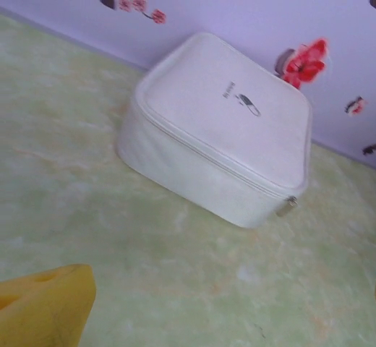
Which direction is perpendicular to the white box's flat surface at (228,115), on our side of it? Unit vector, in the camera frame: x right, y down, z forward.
x=0.36, y=-0.57, z=-0.74
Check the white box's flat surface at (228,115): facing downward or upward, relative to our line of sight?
up
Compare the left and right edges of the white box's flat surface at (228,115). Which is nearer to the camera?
left
